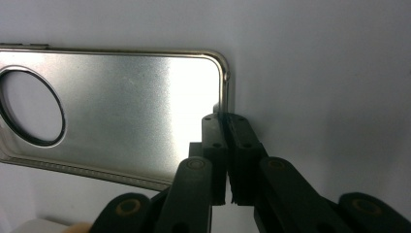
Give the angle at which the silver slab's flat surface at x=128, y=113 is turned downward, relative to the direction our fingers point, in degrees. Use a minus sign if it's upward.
2
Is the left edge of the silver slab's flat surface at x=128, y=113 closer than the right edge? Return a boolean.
False
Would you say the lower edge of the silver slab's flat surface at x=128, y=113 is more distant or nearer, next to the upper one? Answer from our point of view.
More distant.
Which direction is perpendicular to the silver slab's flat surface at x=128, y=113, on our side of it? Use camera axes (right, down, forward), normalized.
(-0.27, 0.34, -0.90)
